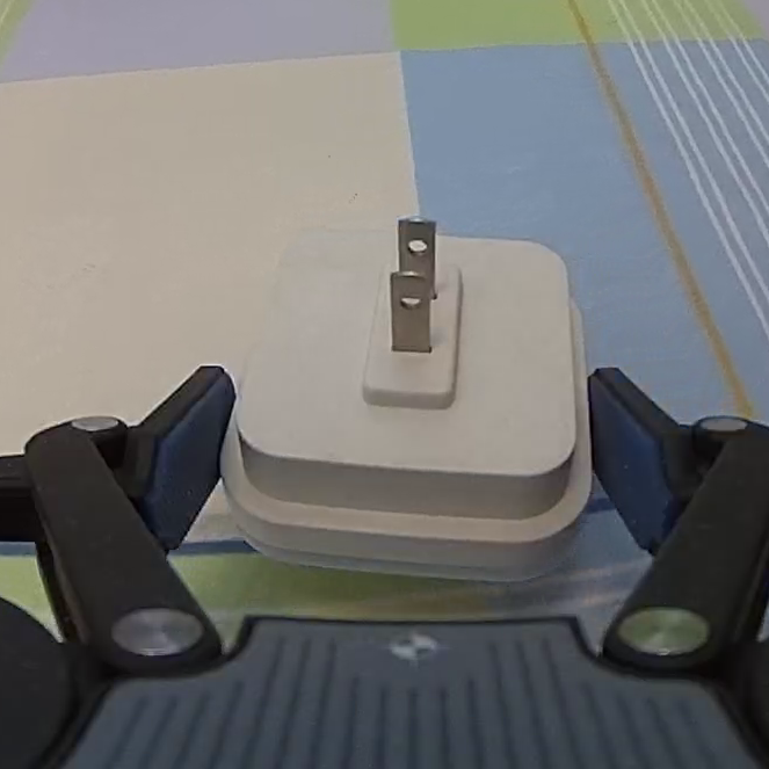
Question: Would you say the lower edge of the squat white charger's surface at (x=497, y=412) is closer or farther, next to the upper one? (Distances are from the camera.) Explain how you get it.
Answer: Normal (right, down, forward): (-0.01, -0.59, -0.81)
Result: closer

